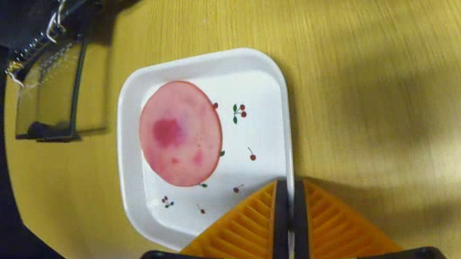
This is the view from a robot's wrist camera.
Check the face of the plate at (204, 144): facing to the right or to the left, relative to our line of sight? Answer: Left
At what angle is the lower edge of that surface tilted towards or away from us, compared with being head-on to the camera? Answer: 6° away
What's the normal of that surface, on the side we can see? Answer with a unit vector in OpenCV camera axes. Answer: [-0.51, 0.04, -0.86]
